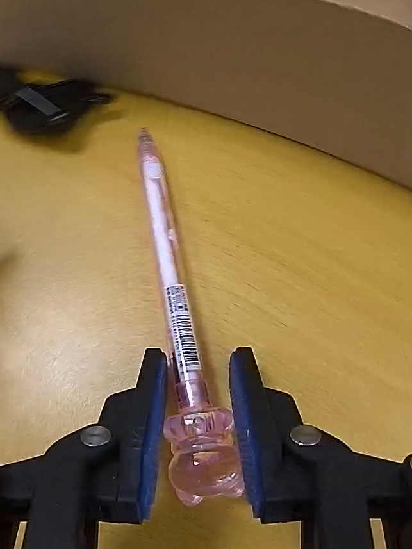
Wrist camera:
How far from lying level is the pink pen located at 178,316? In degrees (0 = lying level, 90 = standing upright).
3 deg.
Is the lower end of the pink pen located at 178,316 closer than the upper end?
Yes.
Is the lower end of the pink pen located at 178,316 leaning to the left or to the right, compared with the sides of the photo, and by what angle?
To the right by 10 deg.
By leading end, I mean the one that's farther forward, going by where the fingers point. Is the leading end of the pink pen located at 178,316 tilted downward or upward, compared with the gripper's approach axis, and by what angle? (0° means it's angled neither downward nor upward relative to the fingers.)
Upward by 41 deg.
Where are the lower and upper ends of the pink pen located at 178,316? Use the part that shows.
214,502 and 146,129
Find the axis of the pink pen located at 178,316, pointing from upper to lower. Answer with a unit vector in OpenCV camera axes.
[0.20, 0.83, -0.52]
